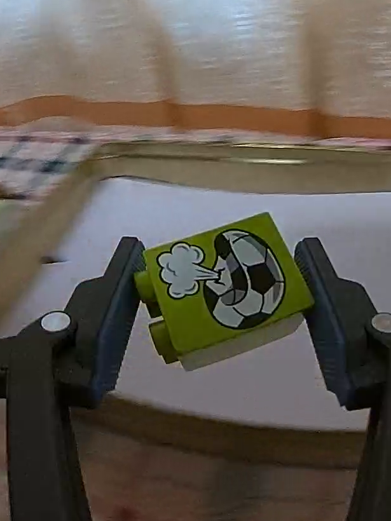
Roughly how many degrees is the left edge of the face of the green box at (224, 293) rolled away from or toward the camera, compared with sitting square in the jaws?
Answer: 0°
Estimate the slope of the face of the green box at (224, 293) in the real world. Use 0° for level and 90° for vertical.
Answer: 19°
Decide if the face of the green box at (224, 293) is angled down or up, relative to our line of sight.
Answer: up
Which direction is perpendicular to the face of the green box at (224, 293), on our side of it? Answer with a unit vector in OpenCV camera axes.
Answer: x=-0.04, y=-0.42, z=-0.91
